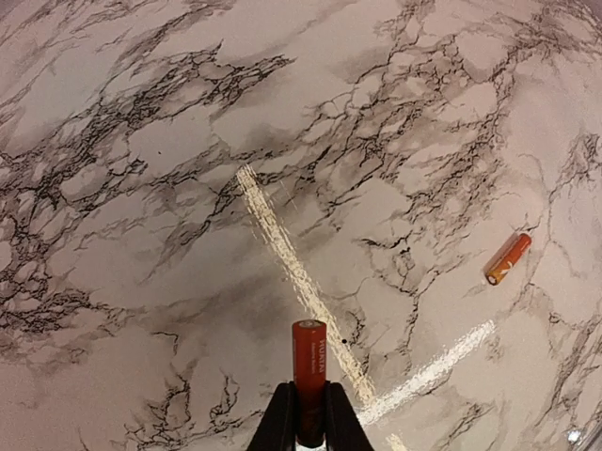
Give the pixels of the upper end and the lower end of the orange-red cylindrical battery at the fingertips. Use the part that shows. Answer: [310, 319] and [311, 447]
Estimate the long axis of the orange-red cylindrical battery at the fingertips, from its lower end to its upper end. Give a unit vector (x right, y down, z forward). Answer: x=-0.01, y=-1.00, z=0.07
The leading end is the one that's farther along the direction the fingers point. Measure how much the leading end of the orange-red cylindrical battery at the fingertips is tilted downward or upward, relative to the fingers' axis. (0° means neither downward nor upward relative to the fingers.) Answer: 64 deg up
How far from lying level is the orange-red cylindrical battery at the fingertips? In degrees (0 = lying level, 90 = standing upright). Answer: 9 deg
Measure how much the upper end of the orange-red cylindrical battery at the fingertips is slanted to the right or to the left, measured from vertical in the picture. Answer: 1 deg left
